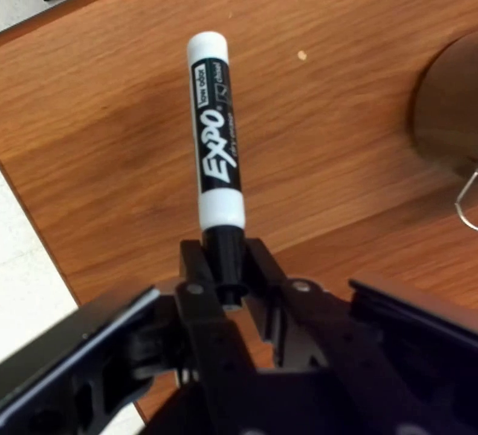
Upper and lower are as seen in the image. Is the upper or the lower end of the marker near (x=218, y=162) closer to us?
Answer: Lower.
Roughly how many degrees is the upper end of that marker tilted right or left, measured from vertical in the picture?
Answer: Left by 4 degrees.
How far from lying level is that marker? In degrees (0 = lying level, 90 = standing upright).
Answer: 42 degrees.
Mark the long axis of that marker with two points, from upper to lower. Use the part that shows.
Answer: (x=209, y=31) and (x=227, y=284)
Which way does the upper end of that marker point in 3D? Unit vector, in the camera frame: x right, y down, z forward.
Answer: [-0.08, -0.94, 0.33]
